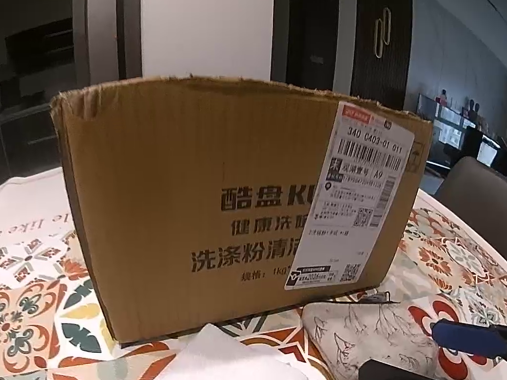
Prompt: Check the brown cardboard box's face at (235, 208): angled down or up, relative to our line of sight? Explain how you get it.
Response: Normal (right, down, forward): [0.43, 0.37, -0.83]
Result: Down.

